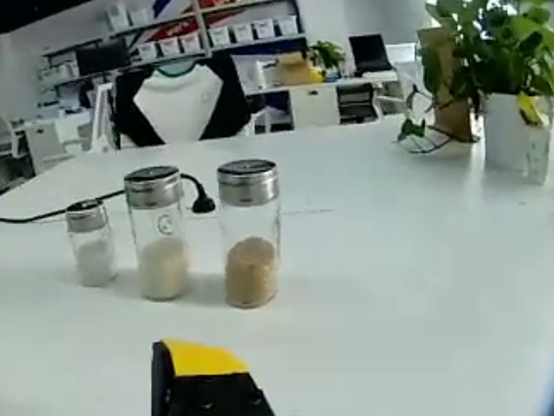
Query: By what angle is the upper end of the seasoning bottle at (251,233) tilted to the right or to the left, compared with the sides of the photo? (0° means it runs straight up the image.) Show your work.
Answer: Ends: upper (244,159); lower (253,307)
Result: to the left by 4 deg
